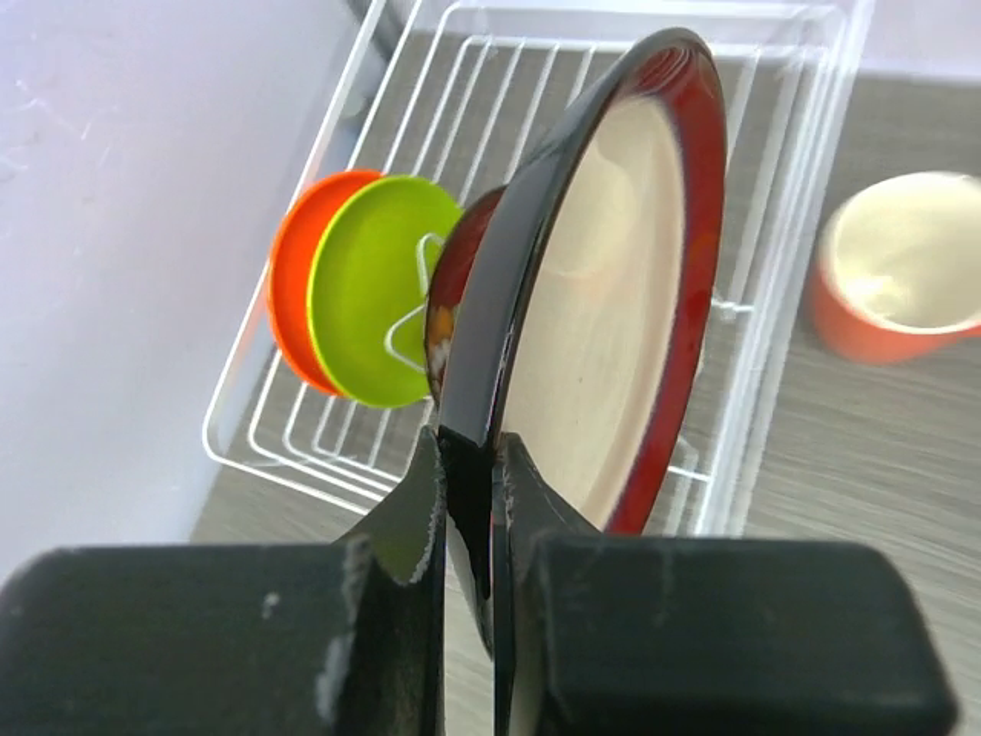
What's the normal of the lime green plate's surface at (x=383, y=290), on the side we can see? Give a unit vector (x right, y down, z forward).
(0.70, 0.17, -0.69)
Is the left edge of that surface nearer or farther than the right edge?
nearer
